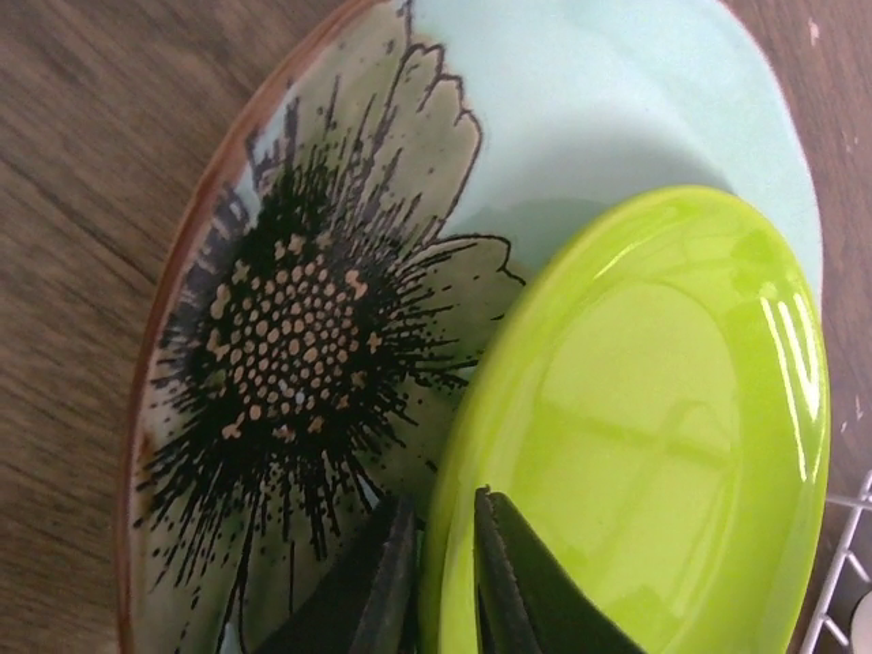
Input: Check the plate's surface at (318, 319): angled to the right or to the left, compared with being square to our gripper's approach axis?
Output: right
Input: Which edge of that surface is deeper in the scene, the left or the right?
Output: right
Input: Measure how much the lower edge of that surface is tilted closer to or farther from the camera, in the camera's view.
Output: 4 deg farther
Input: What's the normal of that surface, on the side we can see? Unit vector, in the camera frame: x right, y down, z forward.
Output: [0.50, 0.07, -0.86]
